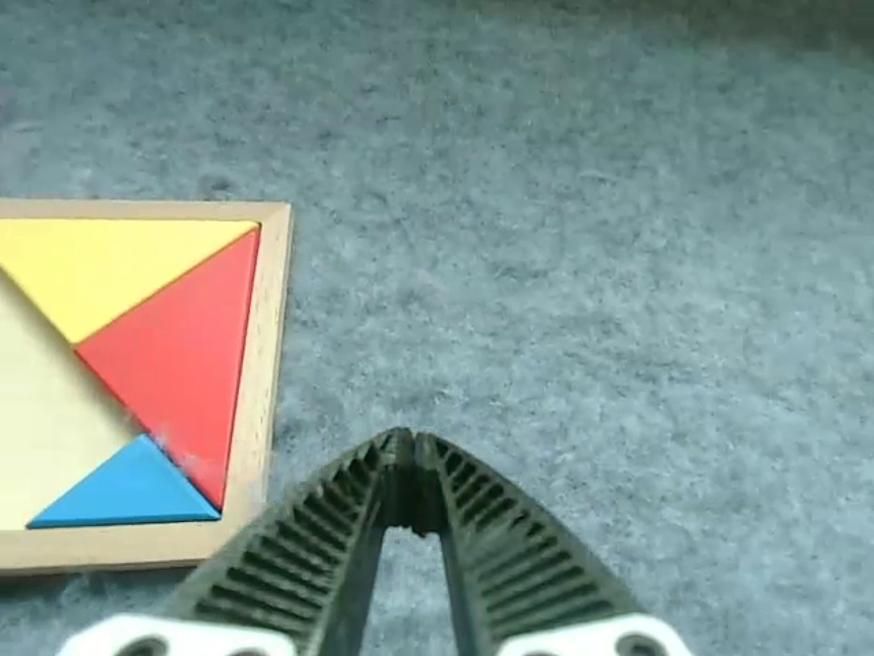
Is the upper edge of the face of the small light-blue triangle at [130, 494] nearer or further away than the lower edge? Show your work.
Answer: Normal (right, down, forward): x=0.07, y=-0.52, z=-0.85
Result: Further away
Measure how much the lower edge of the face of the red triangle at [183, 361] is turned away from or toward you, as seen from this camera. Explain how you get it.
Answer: Normal (right, down, forward): x=0.09, y=-0.53, z=-0.85
Result: Toward by 30°
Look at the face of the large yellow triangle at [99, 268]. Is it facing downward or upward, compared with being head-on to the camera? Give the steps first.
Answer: Normal (right, down, forward): x=0.06, y=-0.54, z=-0.84
Result: Up
